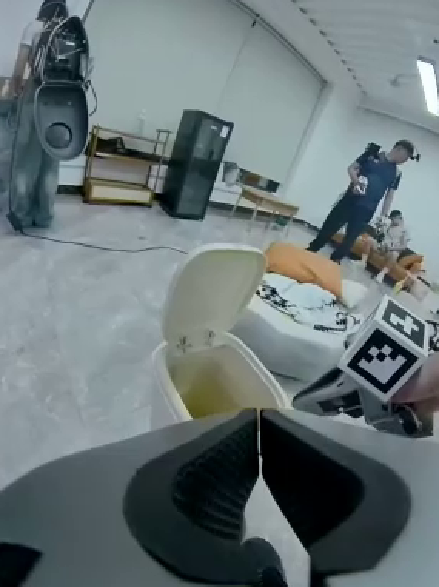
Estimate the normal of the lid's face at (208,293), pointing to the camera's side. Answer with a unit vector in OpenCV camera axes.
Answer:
x=0.39, y=0.69, z=-0.61
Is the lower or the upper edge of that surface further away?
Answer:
lower
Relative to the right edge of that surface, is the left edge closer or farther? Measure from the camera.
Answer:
closer
